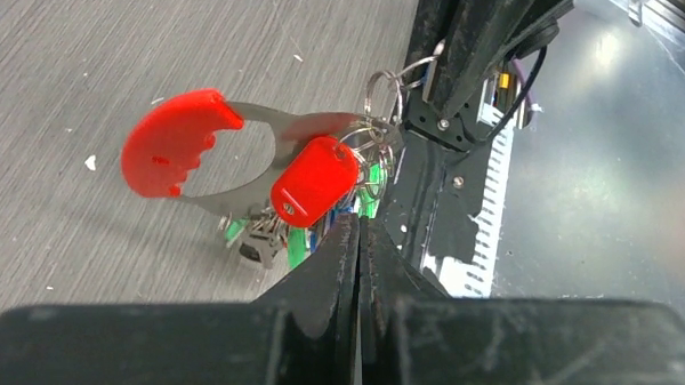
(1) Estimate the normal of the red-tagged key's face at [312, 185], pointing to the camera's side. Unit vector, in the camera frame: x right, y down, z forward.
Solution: x=-0.43, y=0.47, z=-0.77
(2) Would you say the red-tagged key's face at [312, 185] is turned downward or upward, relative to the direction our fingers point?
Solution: Up
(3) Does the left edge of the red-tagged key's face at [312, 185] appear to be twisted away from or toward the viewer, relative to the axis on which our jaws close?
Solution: Away
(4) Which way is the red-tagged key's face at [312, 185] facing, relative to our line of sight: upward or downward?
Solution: Down
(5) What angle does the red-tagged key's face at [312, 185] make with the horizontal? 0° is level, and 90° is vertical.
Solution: 69°
